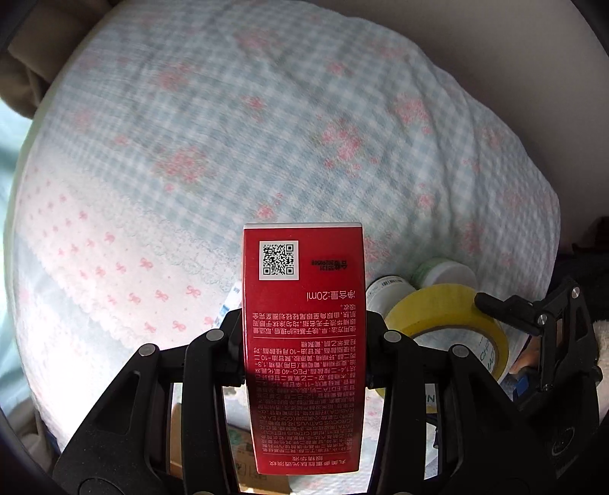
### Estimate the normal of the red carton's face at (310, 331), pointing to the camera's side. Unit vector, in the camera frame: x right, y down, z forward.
(0.00, -0.14, -0.99)

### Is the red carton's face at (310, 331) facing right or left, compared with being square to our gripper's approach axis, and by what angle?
1 degree left.

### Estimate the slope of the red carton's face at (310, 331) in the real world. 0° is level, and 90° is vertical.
17 degrees.

